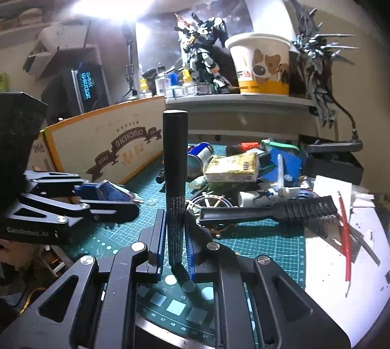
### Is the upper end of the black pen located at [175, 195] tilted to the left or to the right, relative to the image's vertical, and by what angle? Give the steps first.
Ends: upper [175, 109]; lower [175, 280]
Result: 0 degrees

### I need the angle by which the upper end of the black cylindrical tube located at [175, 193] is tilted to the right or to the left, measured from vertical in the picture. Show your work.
Ends: upper [176, 109]; lower [175, 275]
Result: 0 degrees

